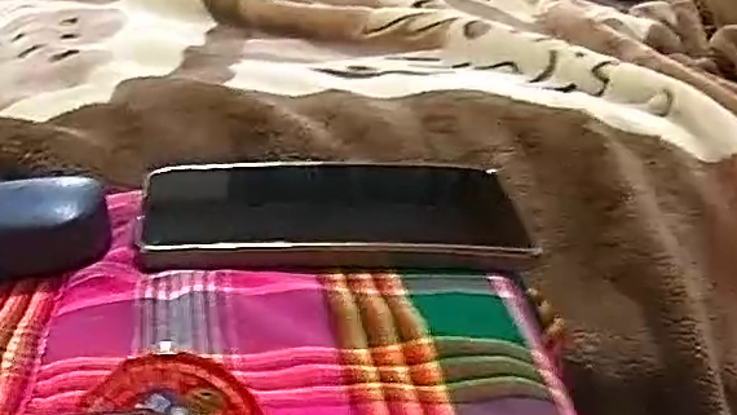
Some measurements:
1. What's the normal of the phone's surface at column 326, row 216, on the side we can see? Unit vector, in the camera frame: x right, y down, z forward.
(0.04, -0.87, -0.48)
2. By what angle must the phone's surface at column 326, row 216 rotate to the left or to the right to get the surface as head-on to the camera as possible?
turn it left by 1 degree
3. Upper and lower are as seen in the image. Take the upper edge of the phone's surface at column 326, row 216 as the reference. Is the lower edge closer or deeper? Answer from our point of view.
closer
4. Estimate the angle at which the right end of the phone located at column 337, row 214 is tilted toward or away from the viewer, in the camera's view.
away by 3 degrees
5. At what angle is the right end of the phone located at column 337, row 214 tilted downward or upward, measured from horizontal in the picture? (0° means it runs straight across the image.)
down by 2 degrees
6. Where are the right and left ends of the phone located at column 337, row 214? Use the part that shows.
column 535, row 228 and column 136, row 216
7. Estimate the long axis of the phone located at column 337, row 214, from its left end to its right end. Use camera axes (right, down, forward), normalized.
(1.00, 0.01, 0.08)
